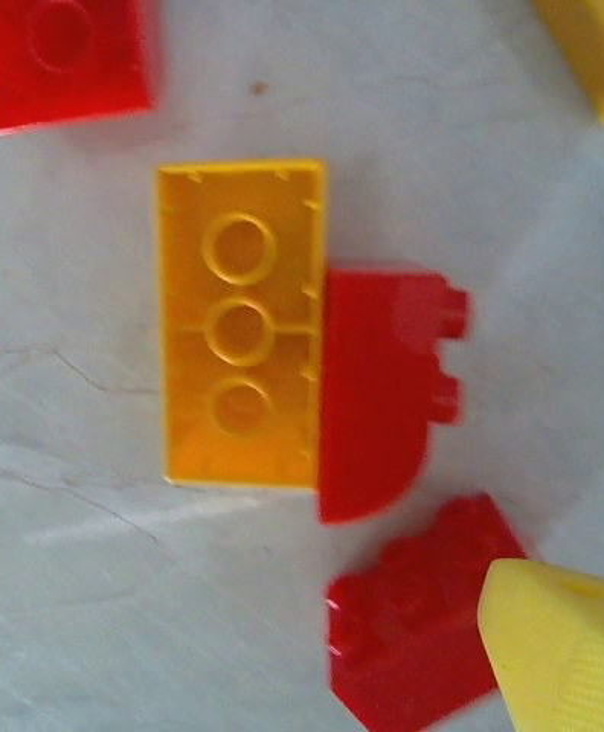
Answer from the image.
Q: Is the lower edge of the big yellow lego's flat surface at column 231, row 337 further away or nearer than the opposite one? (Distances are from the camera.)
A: further away
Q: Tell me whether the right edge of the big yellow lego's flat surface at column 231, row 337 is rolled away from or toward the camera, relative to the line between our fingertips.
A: toward
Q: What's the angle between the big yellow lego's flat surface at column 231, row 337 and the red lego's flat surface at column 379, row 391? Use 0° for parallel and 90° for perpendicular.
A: 1 degree
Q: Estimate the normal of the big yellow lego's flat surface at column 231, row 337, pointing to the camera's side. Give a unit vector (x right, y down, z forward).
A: [0.01, 0.23, -0.97]
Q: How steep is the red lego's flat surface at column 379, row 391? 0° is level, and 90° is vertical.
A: 1 degree
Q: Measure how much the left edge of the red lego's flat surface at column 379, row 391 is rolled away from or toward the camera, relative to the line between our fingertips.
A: away by 9 degrees
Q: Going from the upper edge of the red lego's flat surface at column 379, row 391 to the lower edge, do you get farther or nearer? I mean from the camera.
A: farther
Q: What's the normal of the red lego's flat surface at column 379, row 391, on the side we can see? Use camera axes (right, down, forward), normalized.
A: [0.00, 0.22, -0.97]
